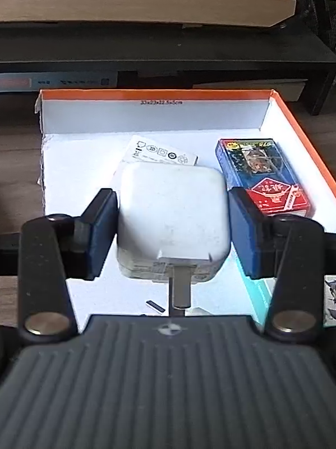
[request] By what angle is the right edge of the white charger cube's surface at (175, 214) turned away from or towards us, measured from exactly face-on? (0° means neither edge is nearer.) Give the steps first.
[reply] Normal (right, down, forward): (0.06, -0.53, -0.84)
Result: 5 deg away from us.
